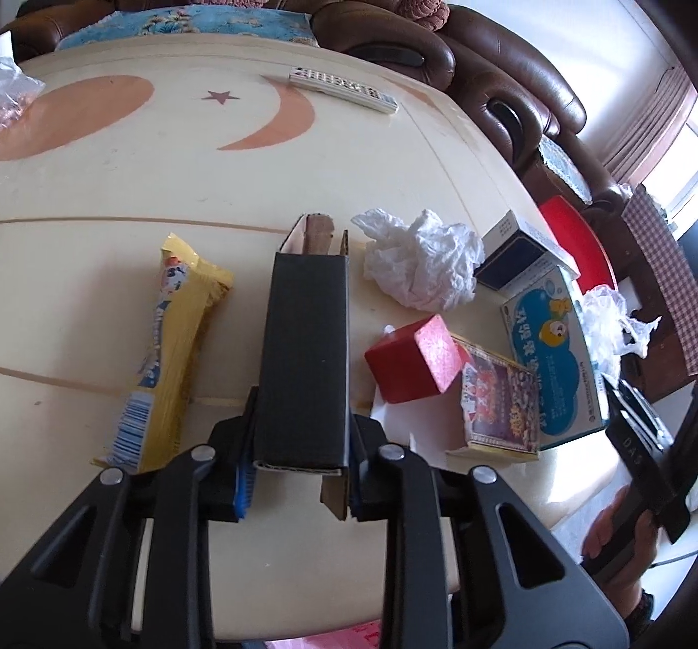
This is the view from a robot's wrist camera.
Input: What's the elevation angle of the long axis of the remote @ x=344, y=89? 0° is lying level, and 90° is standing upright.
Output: 0°
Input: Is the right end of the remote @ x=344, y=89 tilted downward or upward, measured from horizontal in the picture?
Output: down
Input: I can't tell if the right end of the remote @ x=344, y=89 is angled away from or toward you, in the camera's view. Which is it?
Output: away
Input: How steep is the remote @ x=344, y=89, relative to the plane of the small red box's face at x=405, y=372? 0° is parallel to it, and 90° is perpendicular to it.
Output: 46°
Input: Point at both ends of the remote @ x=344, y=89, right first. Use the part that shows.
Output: x=398, y=108 and x=289, y=74
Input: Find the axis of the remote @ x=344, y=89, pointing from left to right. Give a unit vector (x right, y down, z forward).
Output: (0.92, 0.17, 0.35)
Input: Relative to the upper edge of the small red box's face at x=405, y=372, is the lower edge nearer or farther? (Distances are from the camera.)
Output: farther
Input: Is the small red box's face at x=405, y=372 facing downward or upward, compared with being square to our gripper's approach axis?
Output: down
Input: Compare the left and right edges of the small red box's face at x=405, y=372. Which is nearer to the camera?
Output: right
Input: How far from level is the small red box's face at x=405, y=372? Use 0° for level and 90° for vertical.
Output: 76°
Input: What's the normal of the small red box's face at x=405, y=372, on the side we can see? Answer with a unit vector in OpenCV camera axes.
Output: (-0.57, 0.36, -0.74)
